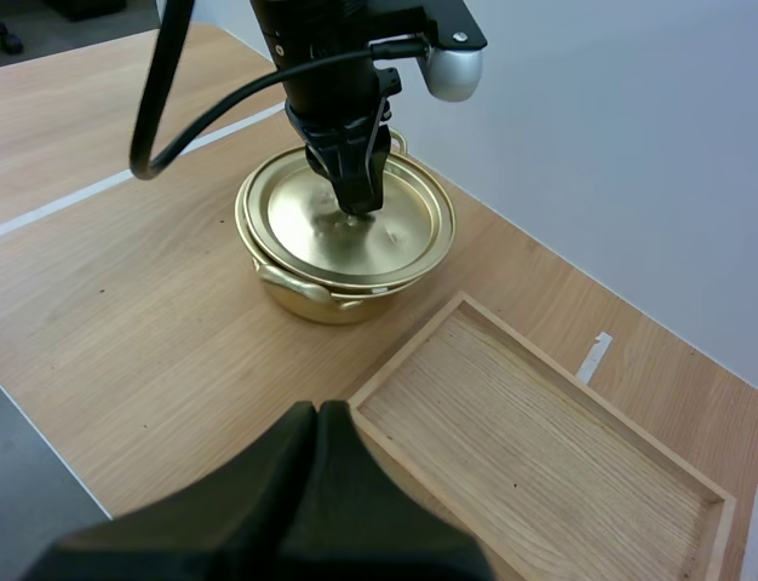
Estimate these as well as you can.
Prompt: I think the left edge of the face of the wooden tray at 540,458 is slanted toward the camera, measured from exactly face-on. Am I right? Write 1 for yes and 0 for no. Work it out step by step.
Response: Normal (right, down, forward): [0.20, -0.60, -0.78]
Result: 1

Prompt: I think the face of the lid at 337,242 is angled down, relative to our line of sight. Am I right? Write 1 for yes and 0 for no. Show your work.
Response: Normal (right, down, forward): [0.23, -0.61, -0.76]
Result: 0

